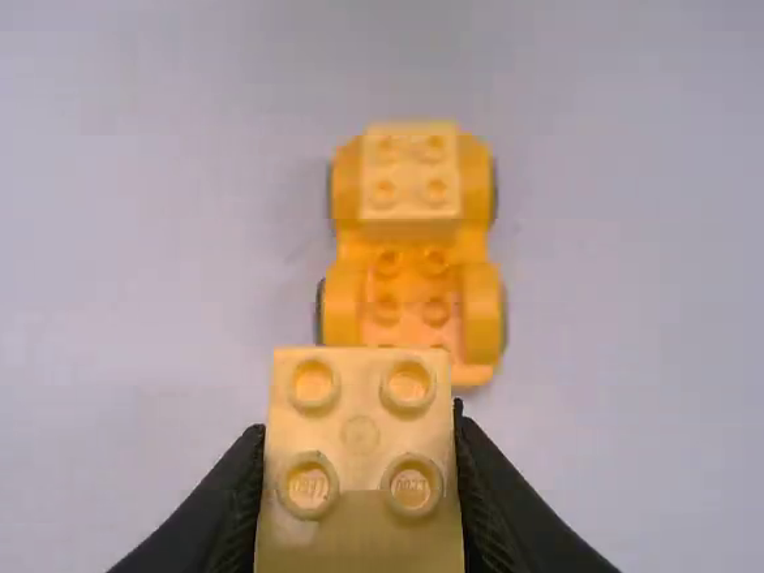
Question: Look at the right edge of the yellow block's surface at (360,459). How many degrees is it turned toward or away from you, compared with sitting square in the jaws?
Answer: 0 degrees

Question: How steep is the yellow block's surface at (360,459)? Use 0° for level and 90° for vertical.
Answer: 6 degrees

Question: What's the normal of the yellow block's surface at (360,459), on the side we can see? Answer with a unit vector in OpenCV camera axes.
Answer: [0.03, -0.41, -0.91]

